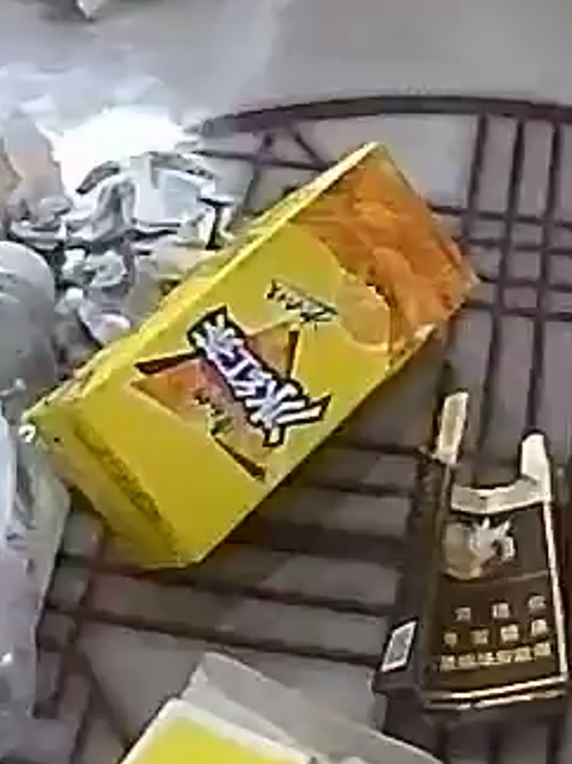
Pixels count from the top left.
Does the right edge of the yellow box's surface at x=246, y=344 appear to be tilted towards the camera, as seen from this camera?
No
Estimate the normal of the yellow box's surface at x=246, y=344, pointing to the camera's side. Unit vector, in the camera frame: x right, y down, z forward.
[0.51, -0.18, -0.84]
